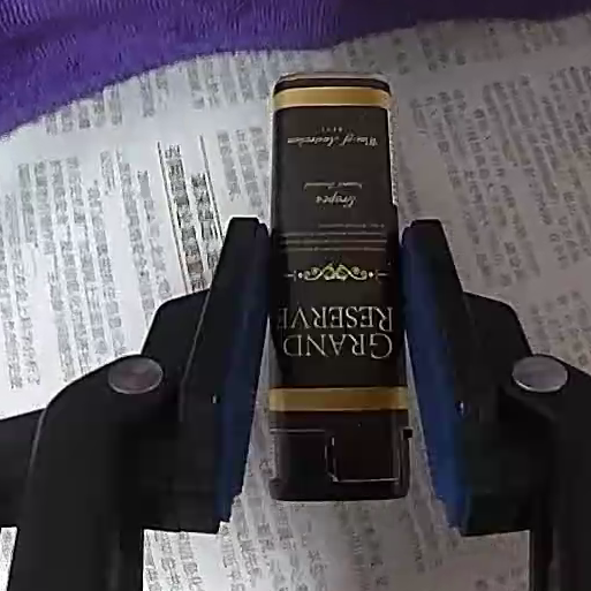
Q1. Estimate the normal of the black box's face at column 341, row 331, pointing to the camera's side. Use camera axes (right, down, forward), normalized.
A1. [-0.05, -0.15, -0.99]

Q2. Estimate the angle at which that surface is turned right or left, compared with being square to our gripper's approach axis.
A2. 1° left

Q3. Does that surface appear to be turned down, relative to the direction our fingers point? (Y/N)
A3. N

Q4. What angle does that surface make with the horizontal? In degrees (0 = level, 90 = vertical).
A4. 8°

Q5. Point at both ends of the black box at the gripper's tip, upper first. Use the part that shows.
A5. column 332, row 75 and column 339, row 501

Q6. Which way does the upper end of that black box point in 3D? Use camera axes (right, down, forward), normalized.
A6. [0.00, -0.99, 0.16]

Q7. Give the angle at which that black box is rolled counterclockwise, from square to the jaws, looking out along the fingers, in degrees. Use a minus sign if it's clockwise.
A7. 1

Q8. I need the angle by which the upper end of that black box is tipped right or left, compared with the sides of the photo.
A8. 1° left

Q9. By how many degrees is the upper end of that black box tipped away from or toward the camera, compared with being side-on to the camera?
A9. 10° away

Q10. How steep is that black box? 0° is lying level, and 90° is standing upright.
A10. 1°

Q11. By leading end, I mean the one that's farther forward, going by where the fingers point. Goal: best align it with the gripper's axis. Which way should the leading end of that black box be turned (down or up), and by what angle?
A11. turn it 47° down

